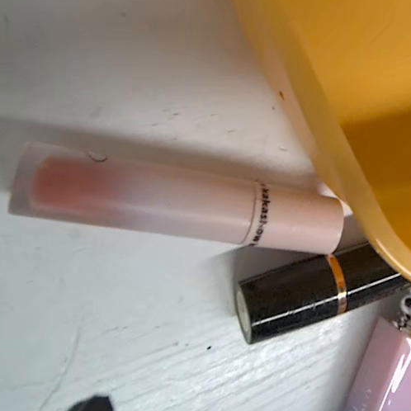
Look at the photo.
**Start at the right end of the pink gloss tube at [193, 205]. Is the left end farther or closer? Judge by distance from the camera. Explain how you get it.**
Ends: left [14, 178]; right [343, 228]
Axis, right to left (right, down, forward): x=-0.97, y=-0.17, z=-0.17
Result: closer

